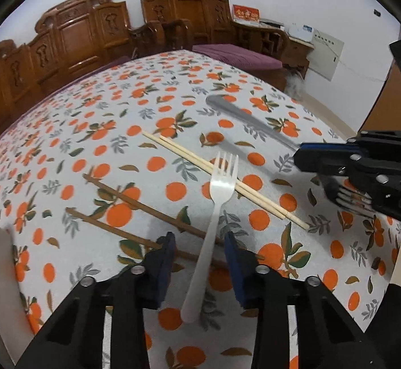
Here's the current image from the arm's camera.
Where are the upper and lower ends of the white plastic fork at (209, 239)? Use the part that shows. (229, 153) and (187, 322)
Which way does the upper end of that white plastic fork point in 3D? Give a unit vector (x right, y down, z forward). [0.24, -0.82, 0.52]
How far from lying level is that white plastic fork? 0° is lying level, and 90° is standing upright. 1°
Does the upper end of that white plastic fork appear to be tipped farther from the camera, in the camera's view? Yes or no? yes
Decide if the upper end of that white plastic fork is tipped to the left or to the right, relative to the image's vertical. right
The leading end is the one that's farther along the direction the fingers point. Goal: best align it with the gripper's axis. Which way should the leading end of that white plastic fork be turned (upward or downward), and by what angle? turn it 45° down
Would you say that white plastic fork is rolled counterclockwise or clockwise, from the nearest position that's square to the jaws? CW
